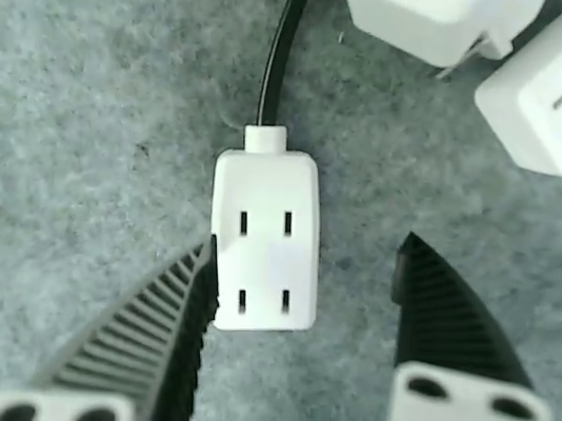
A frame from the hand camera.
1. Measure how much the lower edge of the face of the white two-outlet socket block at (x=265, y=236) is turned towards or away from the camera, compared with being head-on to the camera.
18 degrees away
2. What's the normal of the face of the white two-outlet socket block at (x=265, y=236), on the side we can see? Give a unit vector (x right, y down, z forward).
[0.01, 0.26, -0.97]
